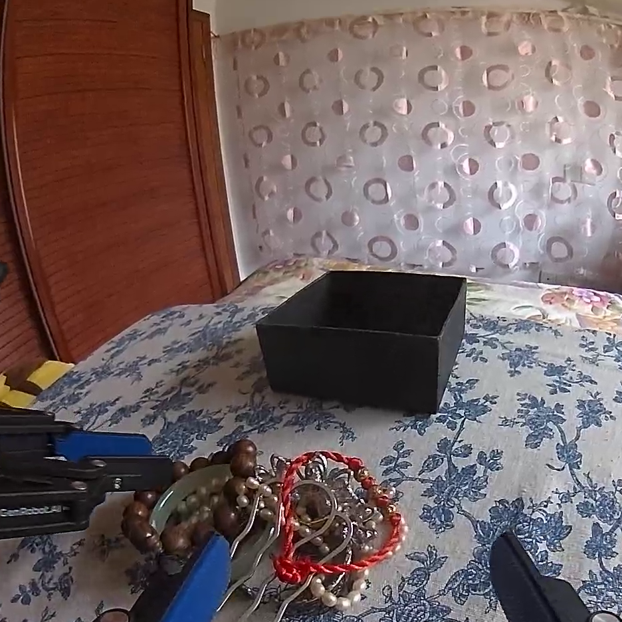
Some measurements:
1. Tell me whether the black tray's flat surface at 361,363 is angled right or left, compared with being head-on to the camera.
left
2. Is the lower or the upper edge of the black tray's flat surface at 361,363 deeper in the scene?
the lower edge
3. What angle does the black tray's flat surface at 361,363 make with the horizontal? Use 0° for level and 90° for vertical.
90°
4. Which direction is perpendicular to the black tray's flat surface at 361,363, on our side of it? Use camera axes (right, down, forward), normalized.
[-0.44, 0.38, -0.82]
